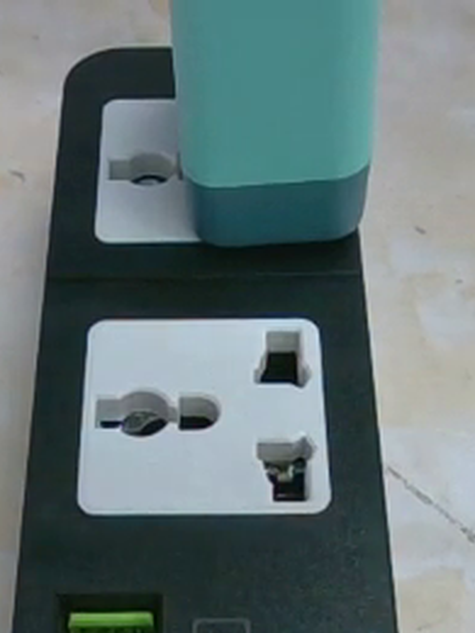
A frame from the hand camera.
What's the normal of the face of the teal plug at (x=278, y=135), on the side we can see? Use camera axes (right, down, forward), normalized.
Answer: x=-0.01, y=0.61, z=-0.79
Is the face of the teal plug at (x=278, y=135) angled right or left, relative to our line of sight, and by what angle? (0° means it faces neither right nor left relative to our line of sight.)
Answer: Right by 1 degree
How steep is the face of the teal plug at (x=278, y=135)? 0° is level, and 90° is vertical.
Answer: 79 degrees
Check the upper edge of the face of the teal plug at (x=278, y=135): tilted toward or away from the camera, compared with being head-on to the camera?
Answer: Toward the camera
